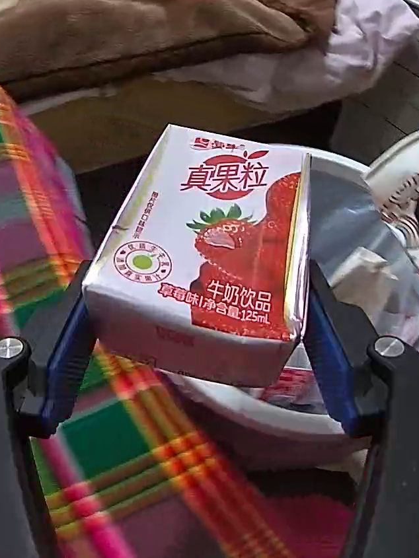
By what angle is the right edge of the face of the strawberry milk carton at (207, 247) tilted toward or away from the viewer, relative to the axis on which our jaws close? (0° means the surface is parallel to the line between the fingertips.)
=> Away by 4°.
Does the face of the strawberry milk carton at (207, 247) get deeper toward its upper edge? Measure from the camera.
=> Yes.
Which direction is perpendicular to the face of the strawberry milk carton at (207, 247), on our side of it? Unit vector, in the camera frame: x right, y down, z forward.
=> [0.09, -0.50, -0.86]
